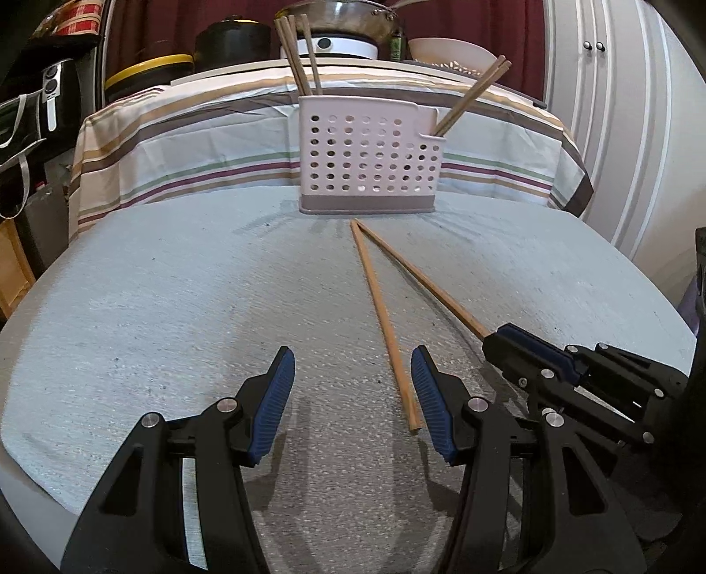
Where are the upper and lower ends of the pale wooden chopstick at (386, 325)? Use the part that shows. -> (352, 220) and (417, 431)
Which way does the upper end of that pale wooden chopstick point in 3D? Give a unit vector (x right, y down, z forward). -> x=-0.13, y=-0.62, z=0.78
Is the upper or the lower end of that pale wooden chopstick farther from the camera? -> the upper end
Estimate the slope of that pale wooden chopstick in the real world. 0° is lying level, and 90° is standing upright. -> 1°
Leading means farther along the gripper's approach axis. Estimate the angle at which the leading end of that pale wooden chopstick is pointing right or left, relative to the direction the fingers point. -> left by 8°
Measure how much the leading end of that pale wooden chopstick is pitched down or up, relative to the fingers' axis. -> up by 23°
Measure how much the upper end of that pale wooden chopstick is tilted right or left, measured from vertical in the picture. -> left by 17°
